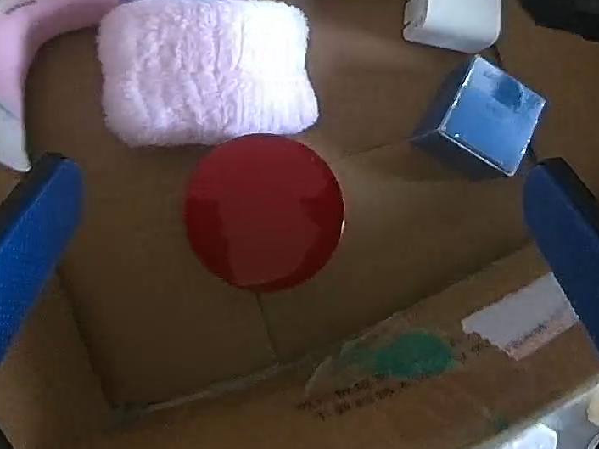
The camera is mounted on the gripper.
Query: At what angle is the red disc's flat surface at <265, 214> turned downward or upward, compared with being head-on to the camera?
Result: 3 degrees down
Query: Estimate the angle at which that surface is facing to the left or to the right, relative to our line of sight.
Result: 2 degrees right
